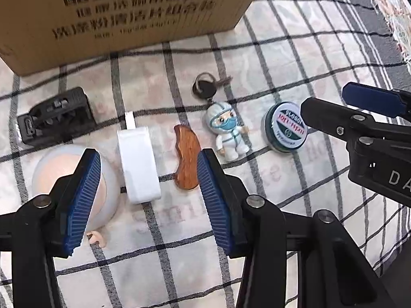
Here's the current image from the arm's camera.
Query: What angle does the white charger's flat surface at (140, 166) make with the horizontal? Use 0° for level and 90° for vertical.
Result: 1°
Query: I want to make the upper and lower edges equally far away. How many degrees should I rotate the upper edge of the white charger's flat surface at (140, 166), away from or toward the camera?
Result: turn it toward the camera by 2°
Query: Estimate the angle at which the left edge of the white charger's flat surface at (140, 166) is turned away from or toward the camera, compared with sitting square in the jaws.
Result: toward by 5°
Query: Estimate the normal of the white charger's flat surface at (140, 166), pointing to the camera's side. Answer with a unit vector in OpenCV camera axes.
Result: x=0.32, y=-0.09, z=-0.94
